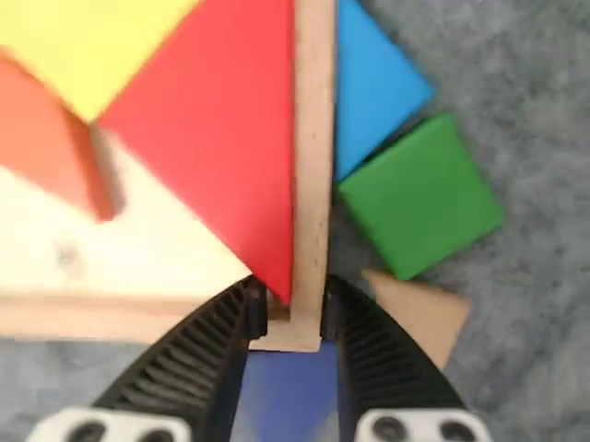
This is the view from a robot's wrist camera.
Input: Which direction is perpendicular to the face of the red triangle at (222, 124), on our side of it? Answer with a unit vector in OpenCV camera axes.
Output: x=-0.03, y=0.27, z=-0.96
